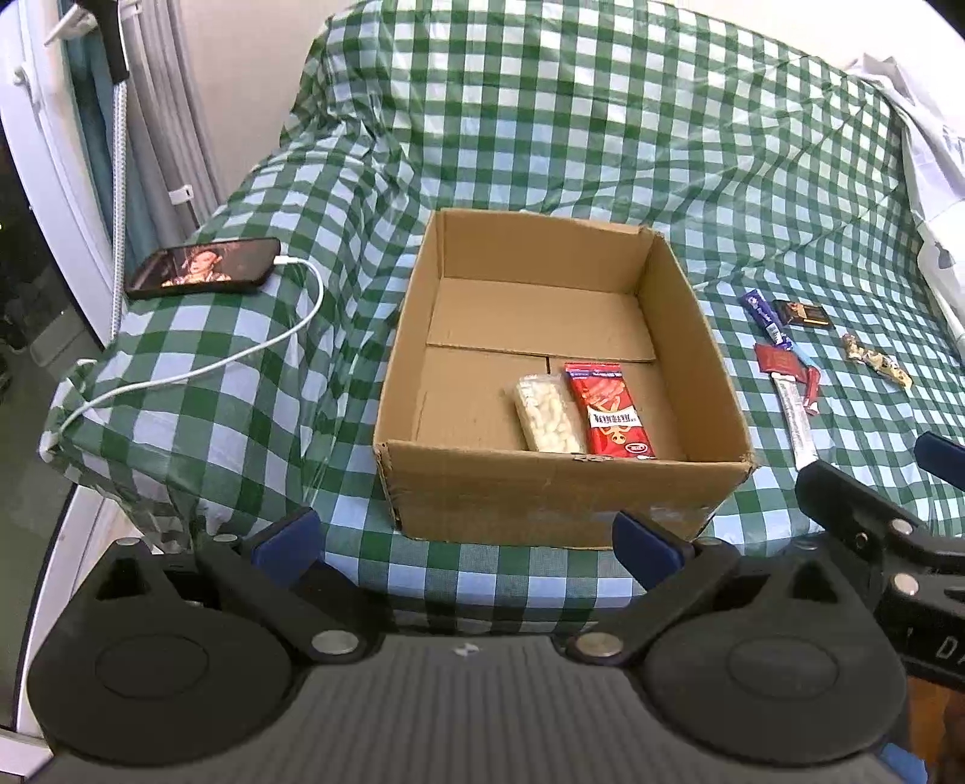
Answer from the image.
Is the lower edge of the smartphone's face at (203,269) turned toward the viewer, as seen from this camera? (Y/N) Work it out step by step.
Normal (right, down, forward): [0.13, -0.64, -0.76]
Result: Y
